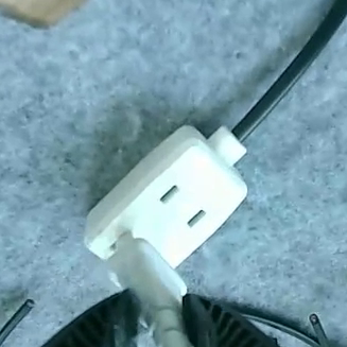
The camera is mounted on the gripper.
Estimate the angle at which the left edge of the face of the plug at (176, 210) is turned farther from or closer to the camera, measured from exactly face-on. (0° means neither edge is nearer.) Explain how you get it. Normal (right, down, forward): [-0.05, 0.41, -0.91]
Result: 3° farther.
